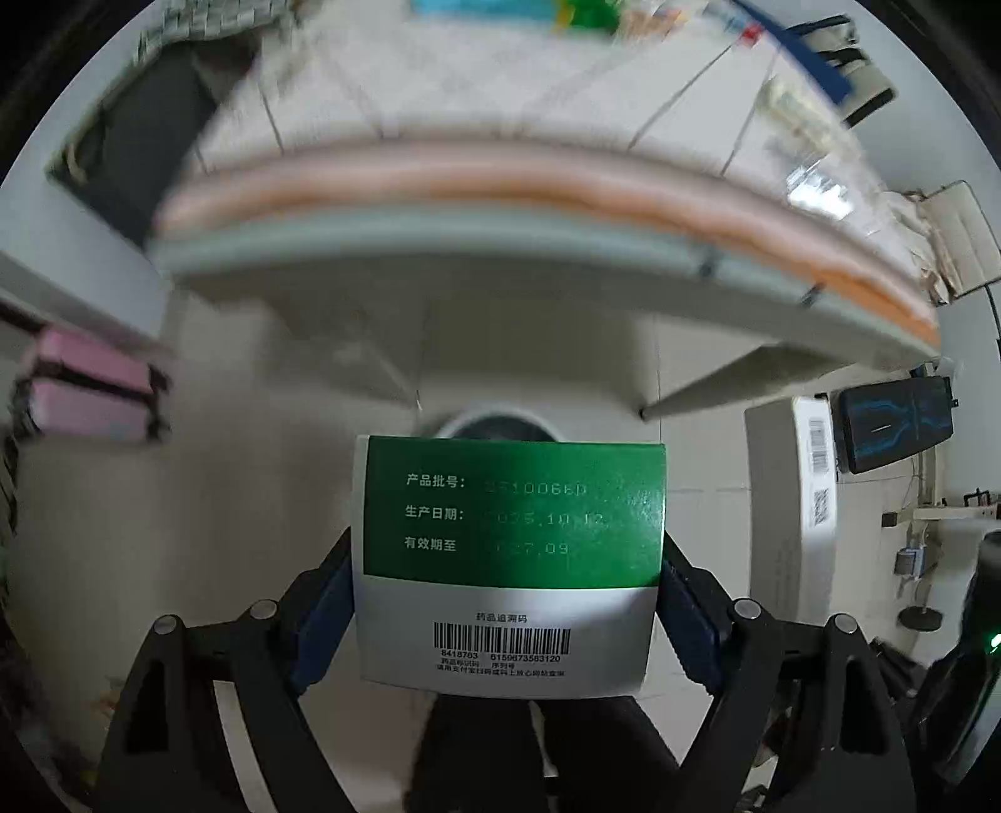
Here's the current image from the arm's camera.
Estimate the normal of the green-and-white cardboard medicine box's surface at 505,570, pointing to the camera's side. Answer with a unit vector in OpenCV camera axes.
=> x=-0.04, y=-0.18, z=-0.98
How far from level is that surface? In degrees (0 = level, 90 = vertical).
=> 6°.
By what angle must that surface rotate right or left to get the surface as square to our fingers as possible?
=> Turn it 3° right.
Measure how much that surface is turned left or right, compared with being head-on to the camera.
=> 1° left.
